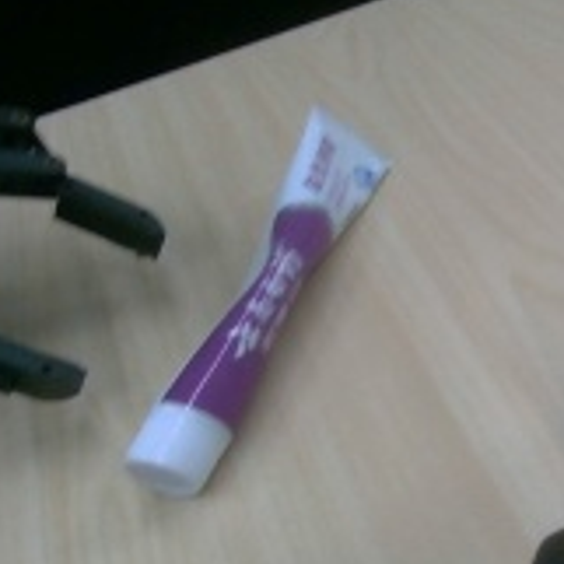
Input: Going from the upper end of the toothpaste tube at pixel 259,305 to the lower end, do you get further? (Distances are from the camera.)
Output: no
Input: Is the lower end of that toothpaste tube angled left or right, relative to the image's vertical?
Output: left
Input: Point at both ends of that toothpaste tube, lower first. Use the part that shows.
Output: 157,491 and 356,132
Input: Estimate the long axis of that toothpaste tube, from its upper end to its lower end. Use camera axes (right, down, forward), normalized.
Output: (-0.39, 0.75, -0.53)
